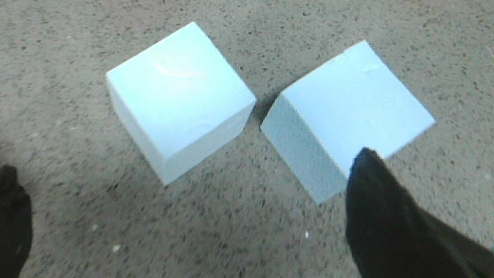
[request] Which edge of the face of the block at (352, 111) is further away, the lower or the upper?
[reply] Upper.
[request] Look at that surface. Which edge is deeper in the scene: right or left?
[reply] Right.
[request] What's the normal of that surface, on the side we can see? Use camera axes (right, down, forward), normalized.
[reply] x=0.16, y=-0.33, z=-0.93
